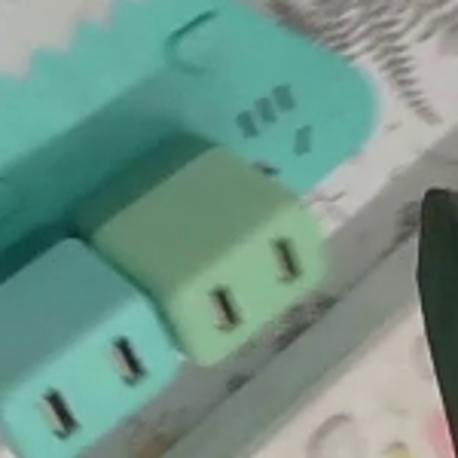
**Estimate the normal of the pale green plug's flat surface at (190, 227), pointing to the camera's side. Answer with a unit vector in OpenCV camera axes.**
[-0.23, -0.71, -0.66]

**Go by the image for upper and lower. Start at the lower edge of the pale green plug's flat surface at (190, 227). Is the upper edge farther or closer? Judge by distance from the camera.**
Farther.

